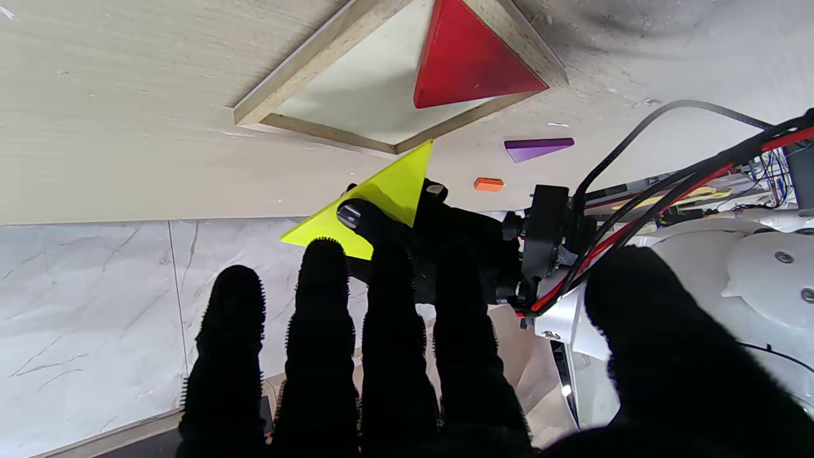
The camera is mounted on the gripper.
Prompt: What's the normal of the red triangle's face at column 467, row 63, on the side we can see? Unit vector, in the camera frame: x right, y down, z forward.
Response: [0.18, 0.97, -0.13]

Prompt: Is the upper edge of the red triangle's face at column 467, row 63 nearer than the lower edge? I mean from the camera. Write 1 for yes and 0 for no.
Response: 1

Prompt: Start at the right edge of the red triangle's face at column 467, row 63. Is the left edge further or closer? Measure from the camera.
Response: closer

